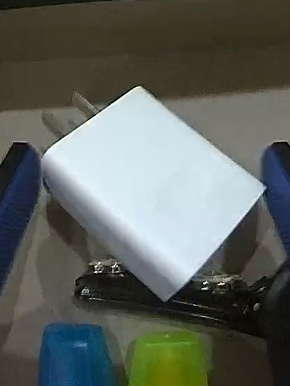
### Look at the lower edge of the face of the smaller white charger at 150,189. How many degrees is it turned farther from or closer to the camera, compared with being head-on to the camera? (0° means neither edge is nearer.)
closer by 23°

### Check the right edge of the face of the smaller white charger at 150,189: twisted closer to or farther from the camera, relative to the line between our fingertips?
farther

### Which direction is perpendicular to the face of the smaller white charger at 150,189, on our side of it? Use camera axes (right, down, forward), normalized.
(0.18, -0.38, -0.91)

